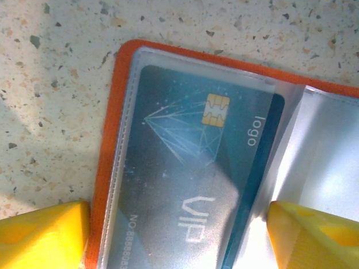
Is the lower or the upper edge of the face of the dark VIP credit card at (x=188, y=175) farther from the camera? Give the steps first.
Normal (right, down, forward): (0.08, 0.20, -0.98)
Result: The lower edge
